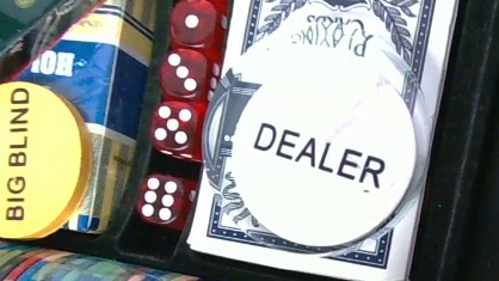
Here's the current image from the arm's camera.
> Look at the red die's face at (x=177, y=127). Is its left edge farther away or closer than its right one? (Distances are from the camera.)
Farther away
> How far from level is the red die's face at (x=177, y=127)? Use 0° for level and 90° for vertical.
7 degrees
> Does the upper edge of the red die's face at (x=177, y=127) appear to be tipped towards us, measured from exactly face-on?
No
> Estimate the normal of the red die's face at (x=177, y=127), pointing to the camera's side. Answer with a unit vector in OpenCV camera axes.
[-0.38, -0.18, -0.91]
